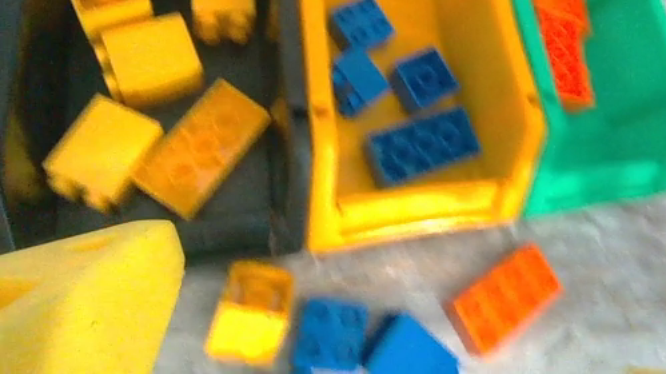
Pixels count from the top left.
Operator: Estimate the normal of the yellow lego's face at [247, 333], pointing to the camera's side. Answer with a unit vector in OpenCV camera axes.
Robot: (0.04, 0.48, -0.88)
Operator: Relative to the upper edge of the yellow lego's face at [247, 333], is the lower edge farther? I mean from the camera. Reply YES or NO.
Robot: YES
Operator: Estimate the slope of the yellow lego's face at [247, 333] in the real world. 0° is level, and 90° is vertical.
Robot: 40 degrees.
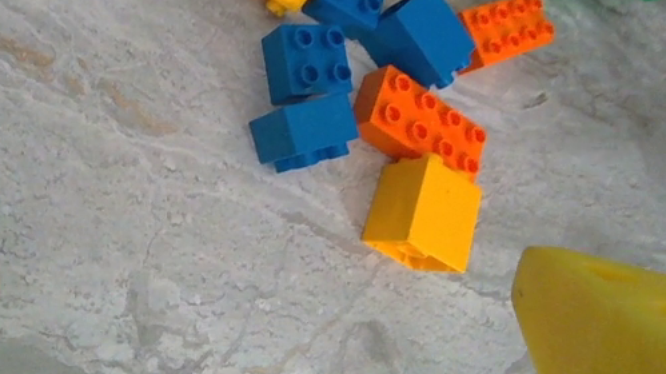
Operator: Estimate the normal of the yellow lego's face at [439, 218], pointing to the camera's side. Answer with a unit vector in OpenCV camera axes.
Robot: (0.54, -0.09, -0.84)
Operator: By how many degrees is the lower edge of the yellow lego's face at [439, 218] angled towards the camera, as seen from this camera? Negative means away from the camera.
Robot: 4
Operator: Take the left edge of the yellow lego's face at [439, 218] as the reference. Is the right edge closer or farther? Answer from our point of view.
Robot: Farther.
